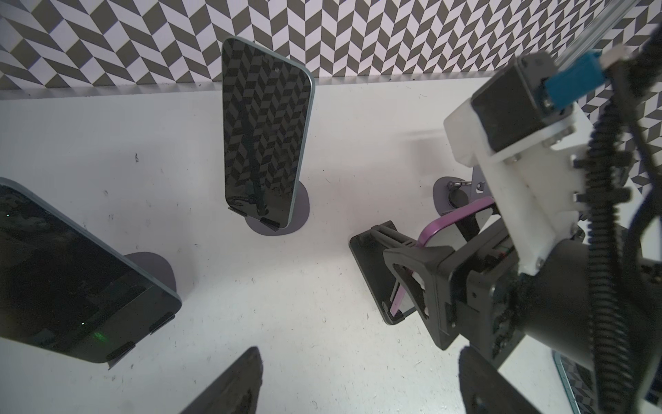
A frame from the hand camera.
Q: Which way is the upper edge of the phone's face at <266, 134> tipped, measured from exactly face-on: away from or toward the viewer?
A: Toward
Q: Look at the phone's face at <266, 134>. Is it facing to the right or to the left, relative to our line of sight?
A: Left
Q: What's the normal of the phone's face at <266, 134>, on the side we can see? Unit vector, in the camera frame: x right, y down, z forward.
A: (-0.27, 0.52, -0.81)
